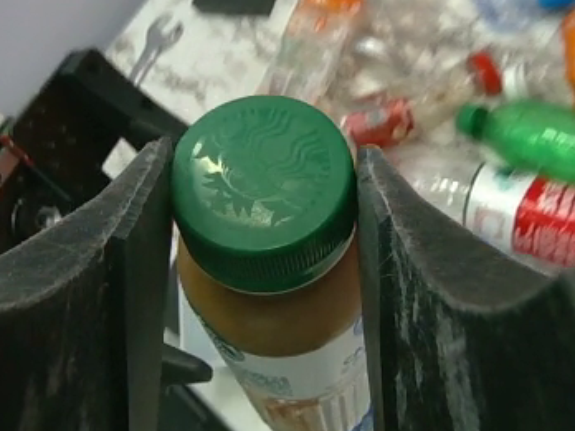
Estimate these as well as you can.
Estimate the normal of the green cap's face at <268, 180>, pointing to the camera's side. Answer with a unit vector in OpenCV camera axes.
[-0.12, -0.46, -0.88]
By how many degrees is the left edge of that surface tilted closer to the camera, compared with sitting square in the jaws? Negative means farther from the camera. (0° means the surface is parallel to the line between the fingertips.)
-5
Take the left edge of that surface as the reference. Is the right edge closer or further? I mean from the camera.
closer
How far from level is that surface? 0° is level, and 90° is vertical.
21 degrees
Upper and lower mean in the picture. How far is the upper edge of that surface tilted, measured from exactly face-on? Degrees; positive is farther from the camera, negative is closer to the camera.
31
